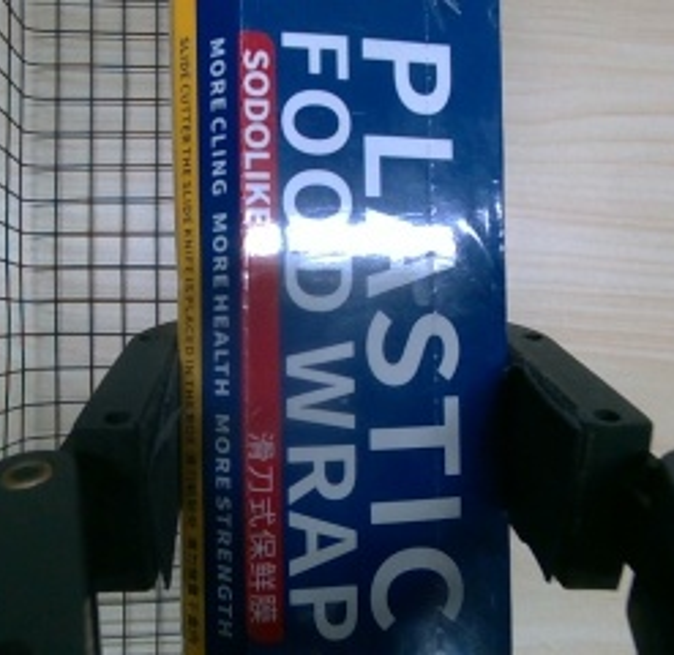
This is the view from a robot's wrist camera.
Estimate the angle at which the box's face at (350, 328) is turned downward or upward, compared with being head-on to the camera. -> Upward by 3°.
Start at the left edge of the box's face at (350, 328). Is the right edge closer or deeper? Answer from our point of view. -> Deeper.
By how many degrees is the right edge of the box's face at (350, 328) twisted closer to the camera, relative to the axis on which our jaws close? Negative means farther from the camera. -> -8
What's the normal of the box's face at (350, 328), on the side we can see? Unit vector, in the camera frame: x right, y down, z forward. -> [0.23, -0.05, -0.97]
